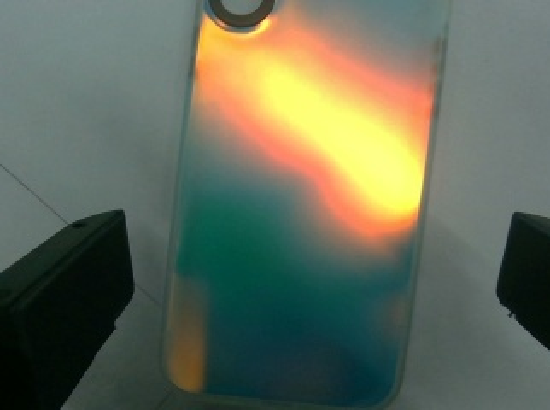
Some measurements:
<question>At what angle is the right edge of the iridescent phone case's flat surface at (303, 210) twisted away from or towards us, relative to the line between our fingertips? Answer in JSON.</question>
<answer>{"direction": "none", "degrees": 0}</answer>
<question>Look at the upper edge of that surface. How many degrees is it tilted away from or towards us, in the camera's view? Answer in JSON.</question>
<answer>{"direction": "towards", "degrees": 3}</answer>
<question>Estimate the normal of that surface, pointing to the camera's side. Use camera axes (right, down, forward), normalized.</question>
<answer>[-0.01, 0.04, -1.00]</answer>
